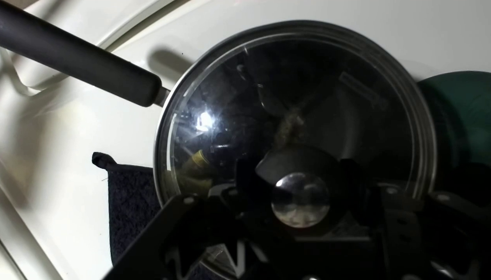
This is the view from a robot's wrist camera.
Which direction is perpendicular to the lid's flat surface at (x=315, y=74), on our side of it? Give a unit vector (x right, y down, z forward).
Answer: (-0.05, 0.16, -0.99)
